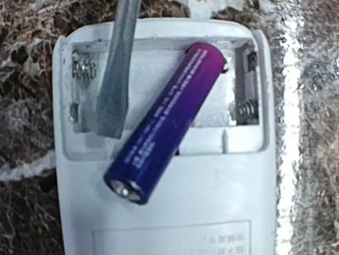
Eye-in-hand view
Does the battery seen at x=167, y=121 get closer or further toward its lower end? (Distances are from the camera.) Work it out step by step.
Ends: lower x=121, y=197; upper x=214, y=46
Axis, upper to lower (right, down, forward): (-0.50, 0.83, -0.25)
Result: closer
